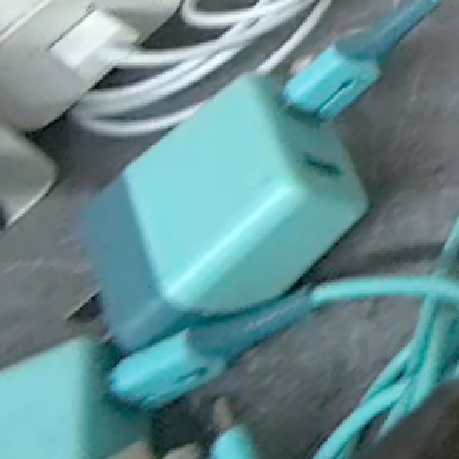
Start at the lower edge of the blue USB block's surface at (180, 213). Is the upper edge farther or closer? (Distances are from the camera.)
farther

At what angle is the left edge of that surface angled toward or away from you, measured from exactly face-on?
47° away from me

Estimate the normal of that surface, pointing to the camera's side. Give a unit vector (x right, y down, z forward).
[-0.68, -0.26, -0.68]

